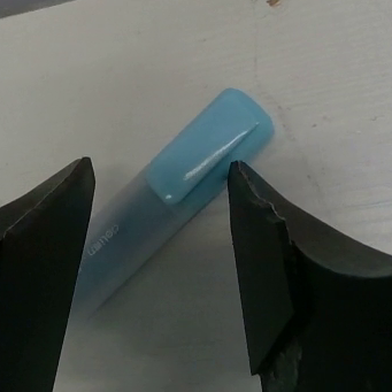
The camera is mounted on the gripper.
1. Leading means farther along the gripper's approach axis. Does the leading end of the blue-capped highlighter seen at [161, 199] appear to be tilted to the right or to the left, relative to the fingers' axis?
right
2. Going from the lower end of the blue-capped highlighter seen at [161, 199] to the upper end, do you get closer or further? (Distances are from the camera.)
closer
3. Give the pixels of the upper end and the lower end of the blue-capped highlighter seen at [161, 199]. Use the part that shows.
[251, 99] and [64, 308]
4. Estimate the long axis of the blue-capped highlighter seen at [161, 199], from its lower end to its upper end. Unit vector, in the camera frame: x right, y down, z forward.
[0.67, -0.73, -0.14]
